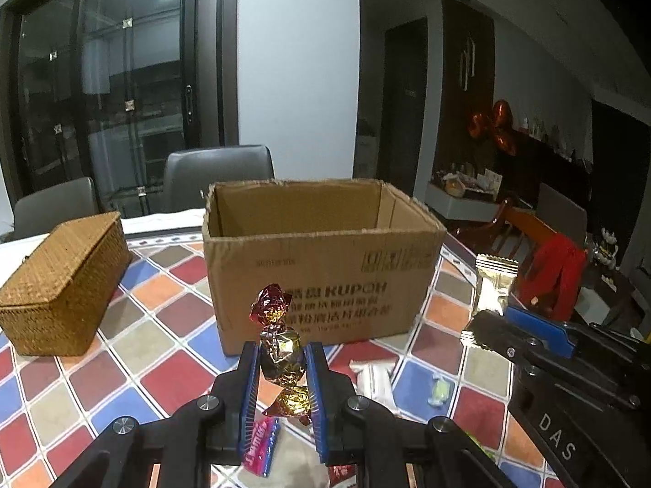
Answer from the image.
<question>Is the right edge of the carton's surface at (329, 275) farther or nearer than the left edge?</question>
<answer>farther</answer>
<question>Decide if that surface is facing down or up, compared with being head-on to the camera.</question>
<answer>down</answer>
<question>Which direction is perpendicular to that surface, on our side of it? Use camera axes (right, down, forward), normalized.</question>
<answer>(0.26, 0.51, -0.82)</answer>
